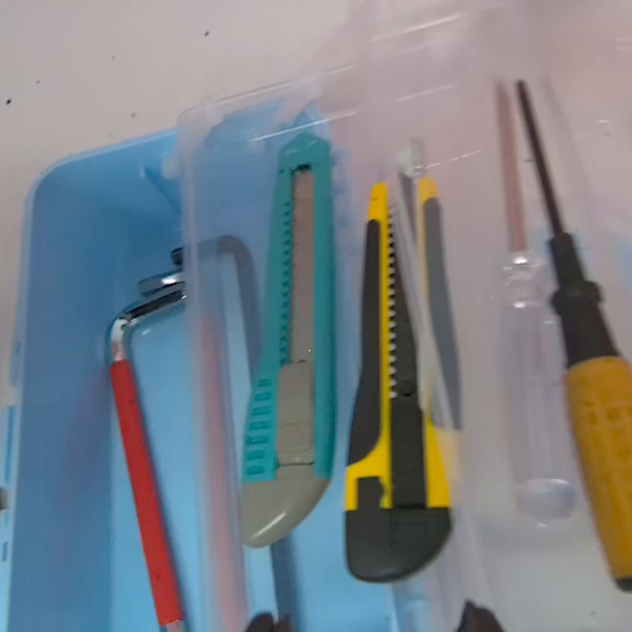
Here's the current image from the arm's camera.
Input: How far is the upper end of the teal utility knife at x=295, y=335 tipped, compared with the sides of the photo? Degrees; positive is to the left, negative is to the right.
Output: -3
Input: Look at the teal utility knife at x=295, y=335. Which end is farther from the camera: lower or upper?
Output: the upper end
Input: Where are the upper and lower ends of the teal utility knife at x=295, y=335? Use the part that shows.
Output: x=307, y=132 and x=282, y=548
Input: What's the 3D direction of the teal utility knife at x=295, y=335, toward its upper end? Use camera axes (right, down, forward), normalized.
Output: x=0.04, y=-0.90, z=0.44
